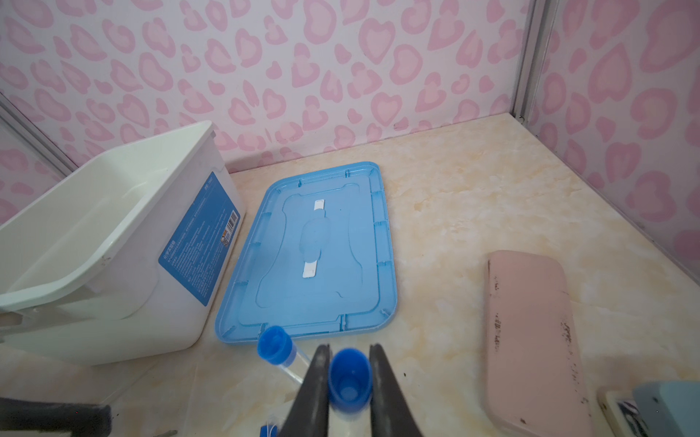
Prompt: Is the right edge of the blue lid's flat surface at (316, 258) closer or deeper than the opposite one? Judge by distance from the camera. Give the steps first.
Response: Normal (right, down, forward): (-0.23, -0.71, -0.66)
Result: Closer.

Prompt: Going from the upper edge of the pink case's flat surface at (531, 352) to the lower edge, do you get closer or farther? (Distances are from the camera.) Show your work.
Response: Normal (right, down, forward): (-0.23, -0.71, -0.66)
Result: Closer.

